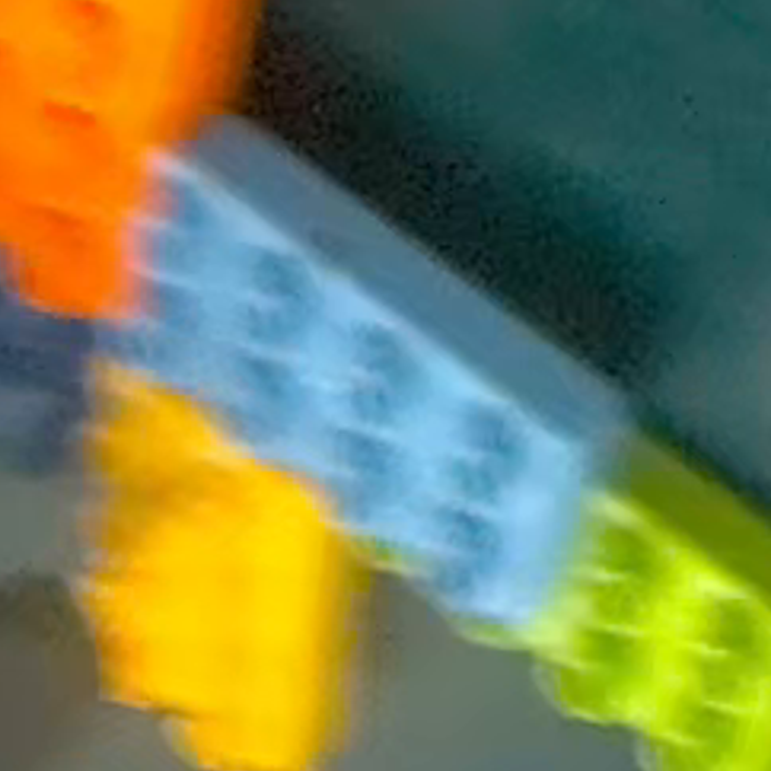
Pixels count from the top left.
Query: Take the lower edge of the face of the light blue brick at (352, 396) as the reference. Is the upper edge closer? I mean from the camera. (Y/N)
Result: Y
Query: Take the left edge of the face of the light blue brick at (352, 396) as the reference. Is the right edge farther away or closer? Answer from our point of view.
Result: Closer
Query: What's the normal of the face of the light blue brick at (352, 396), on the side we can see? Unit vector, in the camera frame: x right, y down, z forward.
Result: [-0.62, 0.49, -0.61]
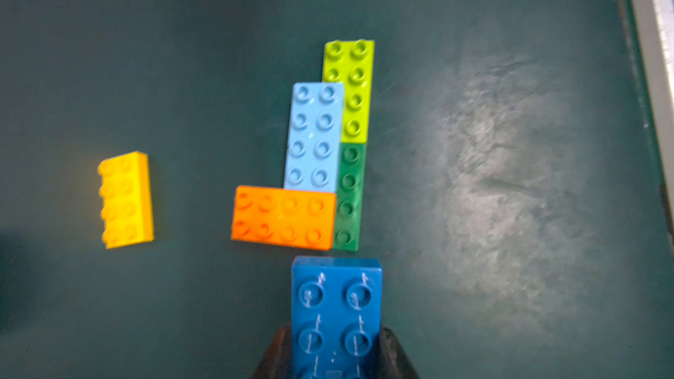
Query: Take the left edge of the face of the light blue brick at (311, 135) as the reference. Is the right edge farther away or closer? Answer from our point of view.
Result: Closer
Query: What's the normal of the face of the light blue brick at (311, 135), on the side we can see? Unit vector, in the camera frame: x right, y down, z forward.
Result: [-0.20, -0.15, -0.97]
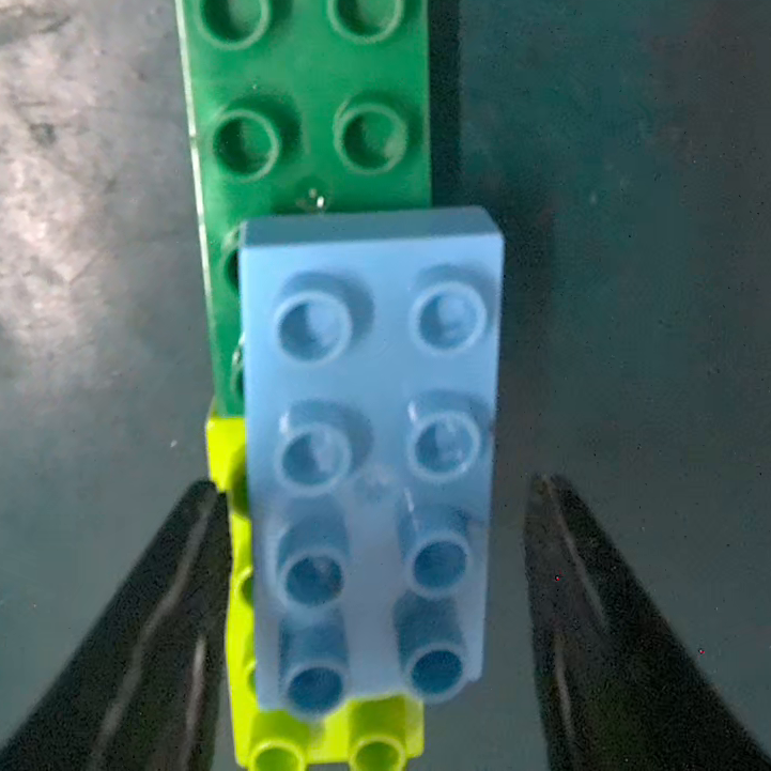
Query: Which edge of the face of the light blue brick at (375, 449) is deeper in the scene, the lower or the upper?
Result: The lower edge
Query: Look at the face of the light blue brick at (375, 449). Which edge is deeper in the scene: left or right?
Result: The right edge
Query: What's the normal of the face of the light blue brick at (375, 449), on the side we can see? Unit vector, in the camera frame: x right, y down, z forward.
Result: [0.18, 0.49, -0.86]
